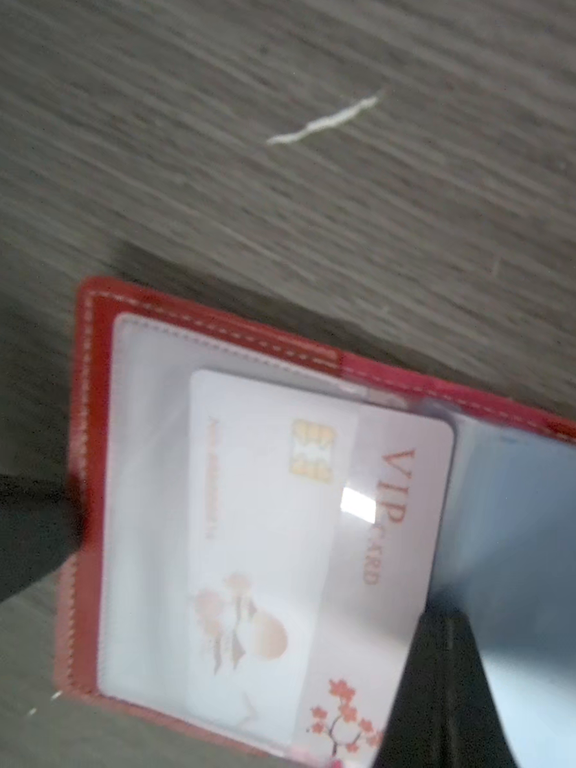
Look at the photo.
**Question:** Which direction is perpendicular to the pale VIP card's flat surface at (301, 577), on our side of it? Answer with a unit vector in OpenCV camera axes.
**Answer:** (-0.48, 0.20, -0.85)

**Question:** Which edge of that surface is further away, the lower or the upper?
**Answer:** lower

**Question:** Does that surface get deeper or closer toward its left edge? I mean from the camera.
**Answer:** deeper

